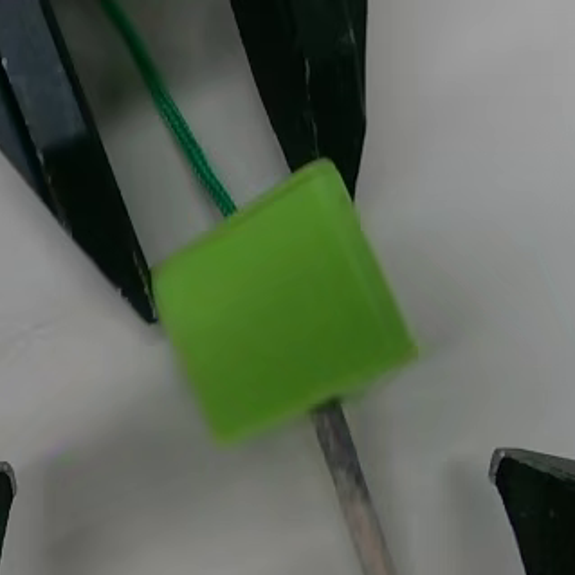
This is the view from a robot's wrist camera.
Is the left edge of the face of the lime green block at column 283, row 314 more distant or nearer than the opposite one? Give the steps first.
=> Normal (right, down, forward): (-0.36, 0.01, -0.93)
Result: More distant
